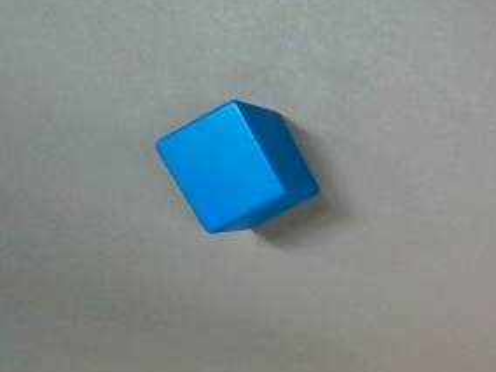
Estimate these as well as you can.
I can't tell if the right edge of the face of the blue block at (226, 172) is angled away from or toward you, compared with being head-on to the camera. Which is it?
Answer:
toward
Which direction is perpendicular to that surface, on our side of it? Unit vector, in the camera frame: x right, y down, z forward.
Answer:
(-0.38, 0.02, -0.92)
